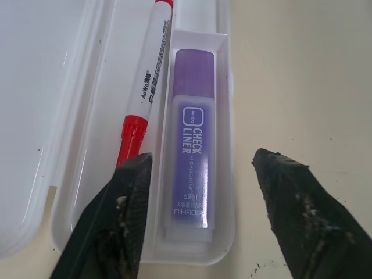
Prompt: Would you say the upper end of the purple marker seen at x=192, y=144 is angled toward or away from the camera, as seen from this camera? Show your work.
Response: Ends: upper x=194, y=49; lower x=191, y=240
Axis, lower to upper (right, down, forward): (0.02, -0.95, 0.30)
Result: Away from the camera

